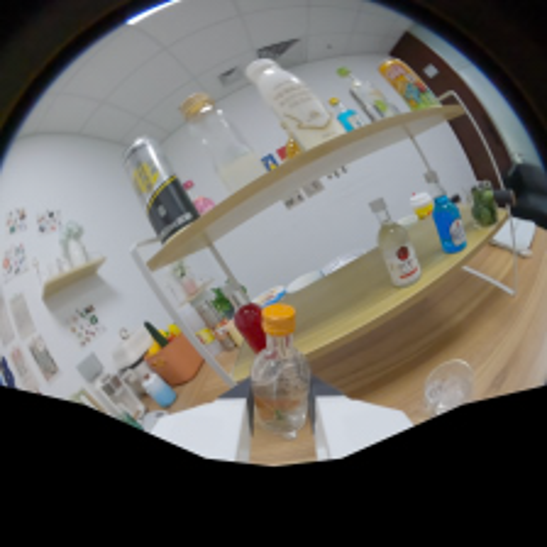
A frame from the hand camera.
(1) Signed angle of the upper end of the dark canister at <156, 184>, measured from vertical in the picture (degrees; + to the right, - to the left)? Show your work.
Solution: Ends: upper <134, 141>; lower <182, 229>
Result: -29
